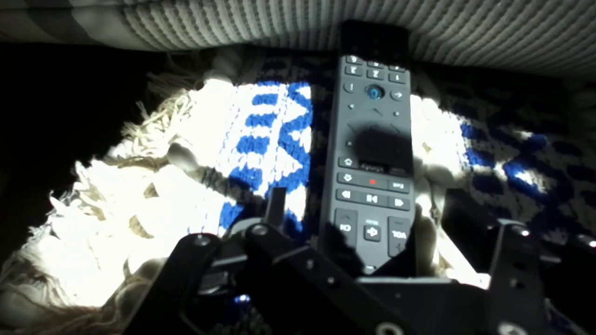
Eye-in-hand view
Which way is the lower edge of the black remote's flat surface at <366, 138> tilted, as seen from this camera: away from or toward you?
toward
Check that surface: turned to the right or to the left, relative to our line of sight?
right
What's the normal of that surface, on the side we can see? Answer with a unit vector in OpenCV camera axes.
[0.08, -0.44, -0.89]
